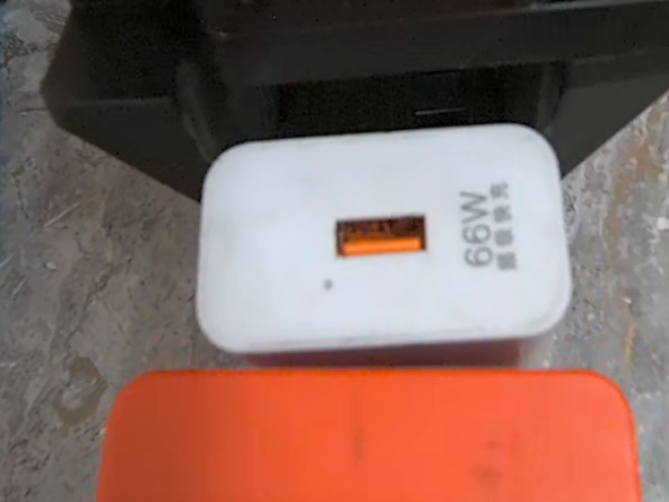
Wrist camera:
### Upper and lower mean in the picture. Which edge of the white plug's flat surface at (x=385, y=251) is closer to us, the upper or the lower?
Lower.

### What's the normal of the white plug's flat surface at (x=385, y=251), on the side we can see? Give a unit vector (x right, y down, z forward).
[-0.14, -0.31, -0.94]

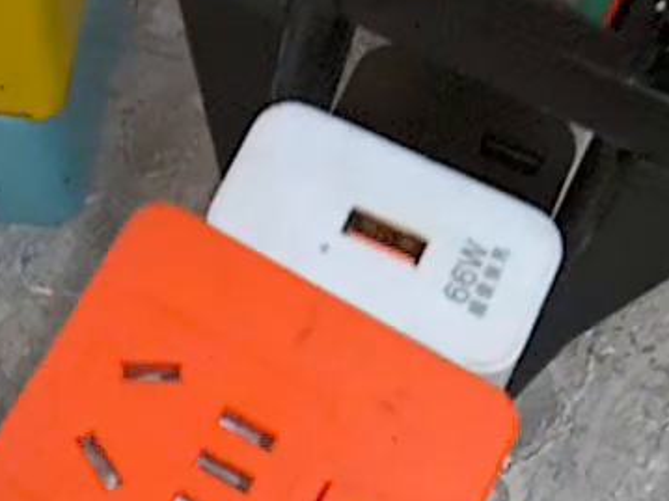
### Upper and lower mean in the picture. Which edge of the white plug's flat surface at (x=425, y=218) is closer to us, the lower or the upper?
Lower.

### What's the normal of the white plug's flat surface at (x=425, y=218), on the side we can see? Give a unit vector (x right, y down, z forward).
[0.01, -0.45, -0.89]

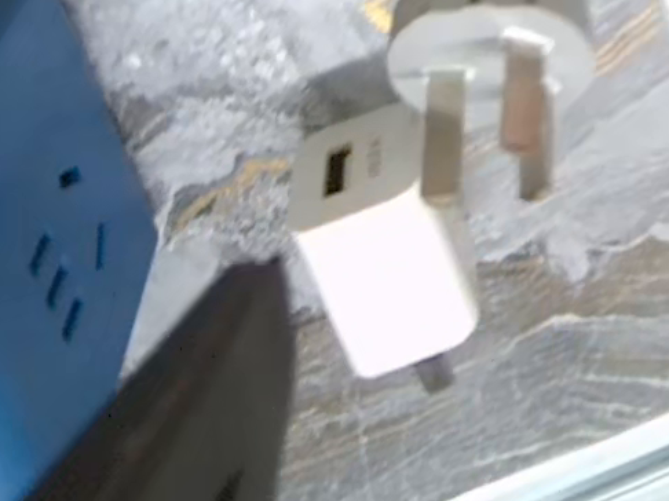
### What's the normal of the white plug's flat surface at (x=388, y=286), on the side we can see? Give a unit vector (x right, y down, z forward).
[-0.04, 0.67, -0.74]

